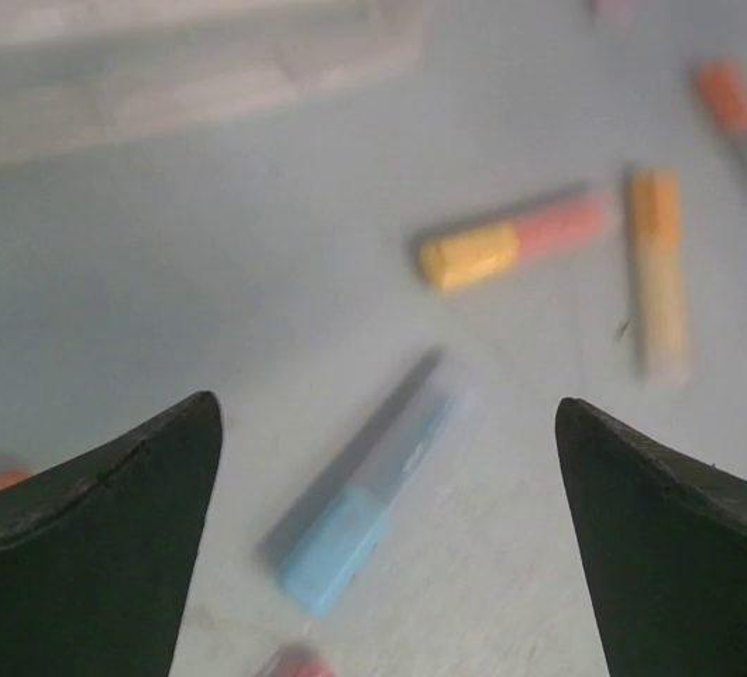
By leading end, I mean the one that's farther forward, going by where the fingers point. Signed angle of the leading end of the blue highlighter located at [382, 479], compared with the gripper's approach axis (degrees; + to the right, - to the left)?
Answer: 33
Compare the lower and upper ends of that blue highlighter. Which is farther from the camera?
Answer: the upper end
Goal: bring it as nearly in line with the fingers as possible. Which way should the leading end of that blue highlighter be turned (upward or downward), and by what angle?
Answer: turn it downward by 4 deg
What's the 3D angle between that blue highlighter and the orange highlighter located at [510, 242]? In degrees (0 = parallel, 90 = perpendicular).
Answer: 27 deg
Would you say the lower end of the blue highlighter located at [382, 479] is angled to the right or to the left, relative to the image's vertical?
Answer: to the left
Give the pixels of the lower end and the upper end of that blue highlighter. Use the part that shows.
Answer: [297, 601] and [460, 365]
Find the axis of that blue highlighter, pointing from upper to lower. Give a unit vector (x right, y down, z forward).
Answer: [-0.56, 0.69, -0.47]
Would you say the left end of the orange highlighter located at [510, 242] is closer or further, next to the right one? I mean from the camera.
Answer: closer
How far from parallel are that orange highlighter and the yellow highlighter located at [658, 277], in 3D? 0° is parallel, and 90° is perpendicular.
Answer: 66 deg
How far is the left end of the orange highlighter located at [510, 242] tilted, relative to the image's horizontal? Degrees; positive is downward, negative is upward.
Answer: 19
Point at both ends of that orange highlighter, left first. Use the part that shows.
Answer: [421, 273] and [605, 209]
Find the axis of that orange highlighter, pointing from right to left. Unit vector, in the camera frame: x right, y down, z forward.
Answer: [-0.84, 0.33, -0.43]
